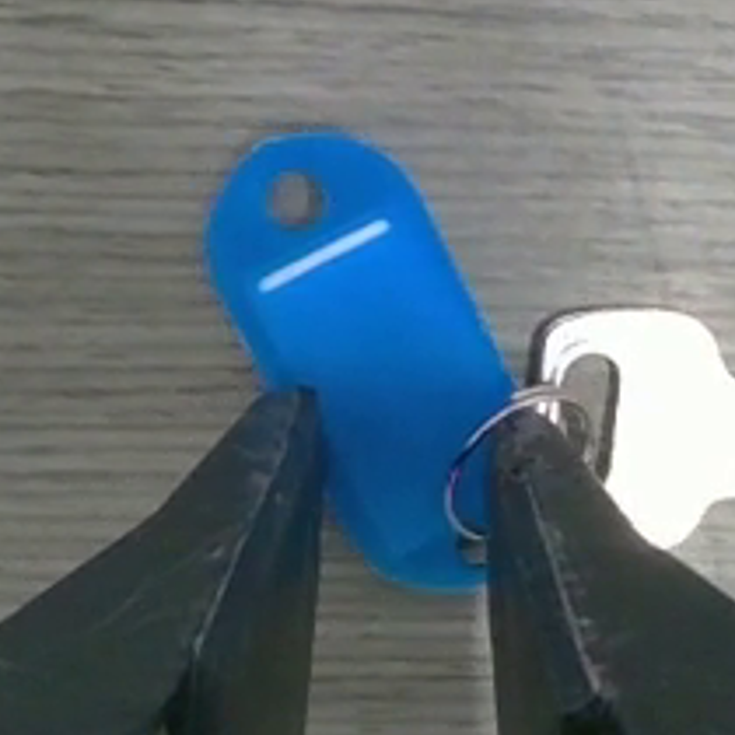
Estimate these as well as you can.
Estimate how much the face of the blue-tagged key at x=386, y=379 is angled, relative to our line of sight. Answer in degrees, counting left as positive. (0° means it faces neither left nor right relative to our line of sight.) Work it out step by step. Normal (right, down, forward): [0.05, 0.21, -0.98]
Result: -4
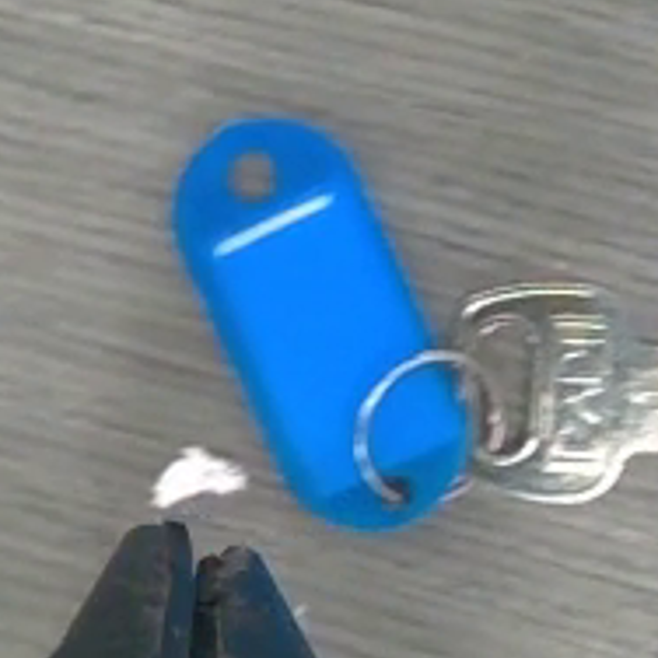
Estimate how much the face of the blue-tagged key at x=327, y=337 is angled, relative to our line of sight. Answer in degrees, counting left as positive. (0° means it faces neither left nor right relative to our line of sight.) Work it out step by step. Normal (right, down, forward): [0.05, -0.01, -1.00]
Result: -3
